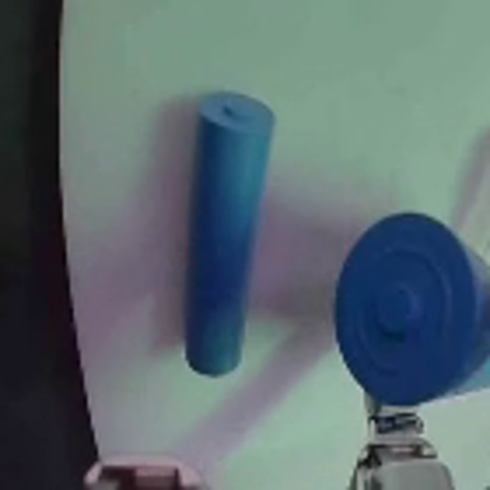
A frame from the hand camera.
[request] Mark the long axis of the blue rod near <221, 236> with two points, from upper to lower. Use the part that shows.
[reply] <242, 94> and <210, 376>
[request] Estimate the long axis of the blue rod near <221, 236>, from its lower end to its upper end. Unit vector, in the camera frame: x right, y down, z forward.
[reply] x=0.13, y=-0.84, z=-0.53
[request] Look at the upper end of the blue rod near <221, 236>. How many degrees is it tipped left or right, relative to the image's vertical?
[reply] right by 6°
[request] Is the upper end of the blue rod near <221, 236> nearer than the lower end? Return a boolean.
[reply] true
